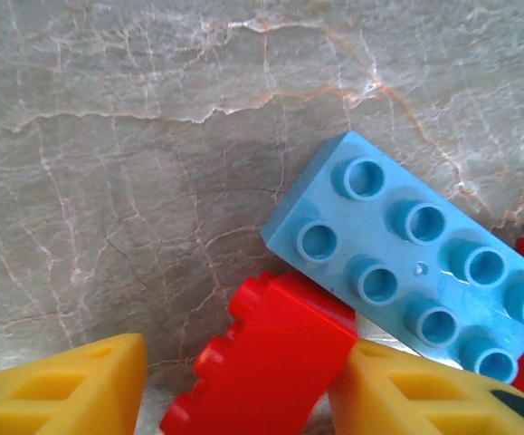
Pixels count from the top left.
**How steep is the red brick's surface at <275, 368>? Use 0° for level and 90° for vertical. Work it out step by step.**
Normal (right, down, forward): (0.00, 0.12, -0.99)
Up: (0.08, 0.11, -0.99)
Result: 4 degrees.

